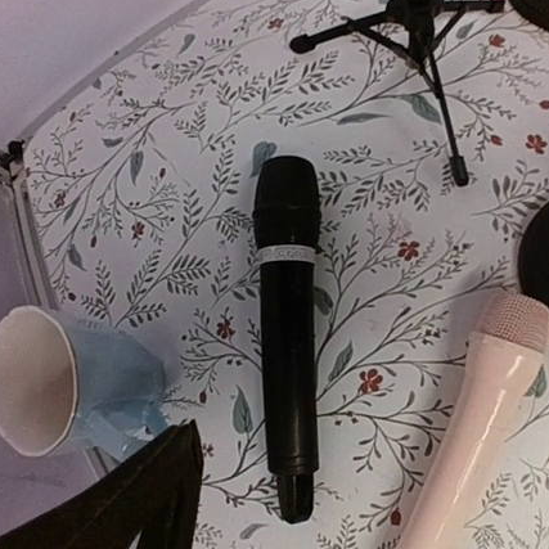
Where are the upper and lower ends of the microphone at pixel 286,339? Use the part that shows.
286,157 and 297,522
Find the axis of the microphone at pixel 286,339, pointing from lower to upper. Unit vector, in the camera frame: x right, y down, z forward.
(0.00, -0.99, 0.13)
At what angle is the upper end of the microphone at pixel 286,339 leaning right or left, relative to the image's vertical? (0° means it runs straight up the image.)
Left by 2°.
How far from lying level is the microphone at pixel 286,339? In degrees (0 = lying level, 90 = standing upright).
5°.
